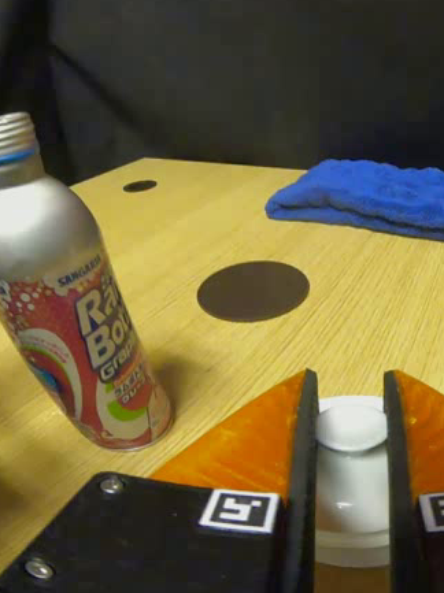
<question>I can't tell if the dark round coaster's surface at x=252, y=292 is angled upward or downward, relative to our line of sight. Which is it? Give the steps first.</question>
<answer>Normal (right, down, forward): (-0.19, -0.80, -0.57)
Result: upward</answer>
